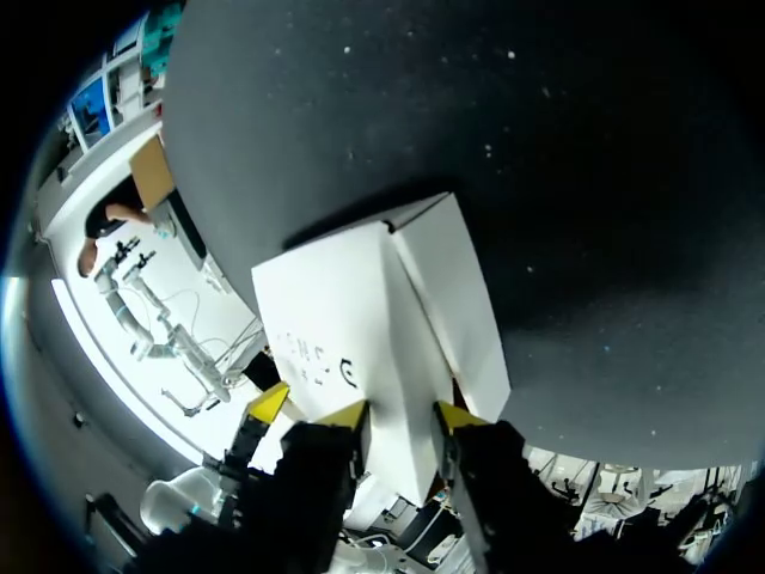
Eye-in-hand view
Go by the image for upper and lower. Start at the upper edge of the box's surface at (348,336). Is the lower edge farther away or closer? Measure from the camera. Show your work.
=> Normal (right, down, forward): [-0.72, 0.20, -0.66]
Result: farther away
